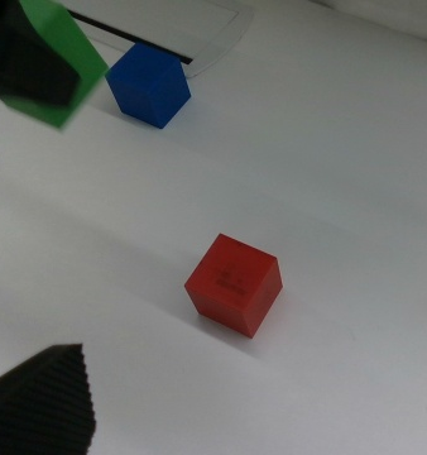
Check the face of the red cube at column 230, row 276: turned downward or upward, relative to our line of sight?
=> upward
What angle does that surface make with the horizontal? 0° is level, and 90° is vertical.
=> 6 degrees
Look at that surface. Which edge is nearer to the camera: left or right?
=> the right edge
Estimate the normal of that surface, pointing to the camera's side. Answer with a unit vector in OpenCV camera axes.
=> (-0.22, -0.42, -0.88)
